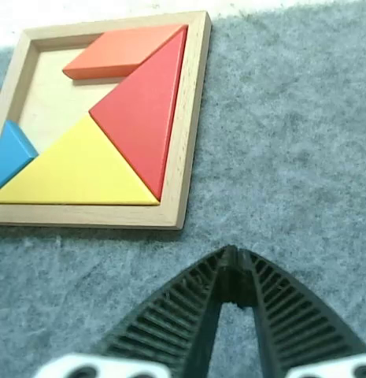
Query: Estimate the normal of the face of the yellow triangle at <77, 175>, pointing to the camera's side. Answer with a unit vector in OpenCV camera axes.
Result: x=-0.39, y=-0.30, z=-0.87
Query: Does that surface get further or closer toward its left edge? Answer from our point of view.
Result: further
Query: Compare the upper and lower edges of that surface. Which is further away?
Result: upper
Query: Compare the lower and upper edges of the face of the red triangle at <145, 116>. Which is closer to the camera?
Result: lower
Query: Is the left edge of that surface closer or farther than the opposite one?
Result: farther
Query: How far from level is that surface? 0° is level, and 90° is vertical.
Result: 0°
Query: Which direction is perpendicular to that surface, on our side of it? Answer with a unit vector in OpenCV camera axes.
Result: x=-0.39, y=-0.30, z=-0.87
